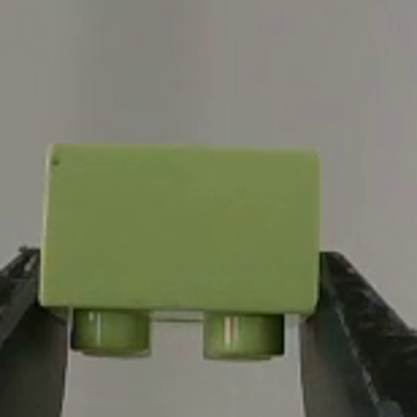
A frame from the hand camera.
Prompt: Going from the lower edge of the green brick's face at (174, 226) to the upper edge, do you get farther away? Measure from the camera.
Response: yes

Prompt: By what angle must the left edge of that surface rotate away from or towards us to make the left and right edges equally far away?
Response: turn it 1° away from us

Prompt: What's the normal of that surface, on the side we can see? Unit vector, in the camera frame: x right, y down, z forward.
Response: [0.05, -0.24, -0.97]

